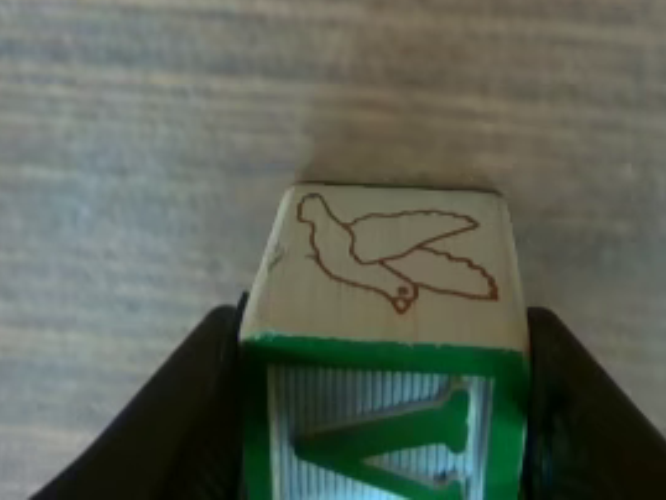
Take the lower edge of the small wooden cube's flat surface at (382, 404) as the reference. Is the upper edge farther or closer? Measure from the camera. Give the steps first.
Normal (right, down, forward): [-0.13, 0.49, -0.86]
Result: closer
